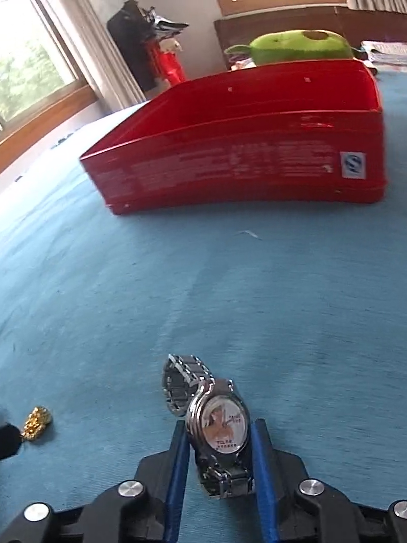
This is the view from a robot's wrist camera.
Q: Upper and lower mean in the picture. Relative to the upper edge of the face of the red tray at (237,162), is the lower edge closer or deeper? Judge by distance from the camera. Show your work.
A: Normal (right, down, forward): [-0.34, 0.72, -0.61]
Result: deeper
